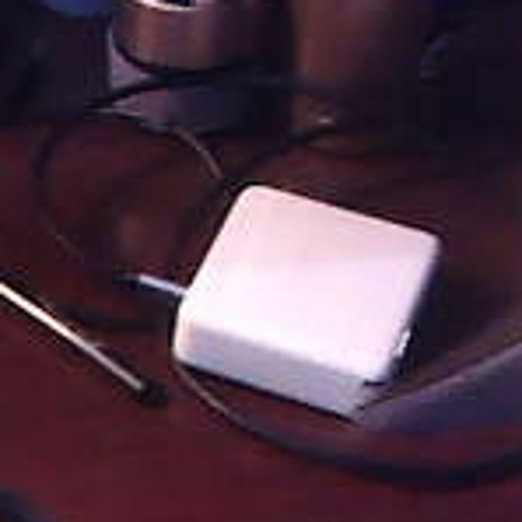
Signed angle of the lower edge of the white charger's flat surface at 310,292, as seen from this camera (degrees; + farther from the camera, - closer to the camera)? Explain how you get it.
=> Normal (right, down, forward): x=0.11, y=-0.74, z=-0.67
Result: -47
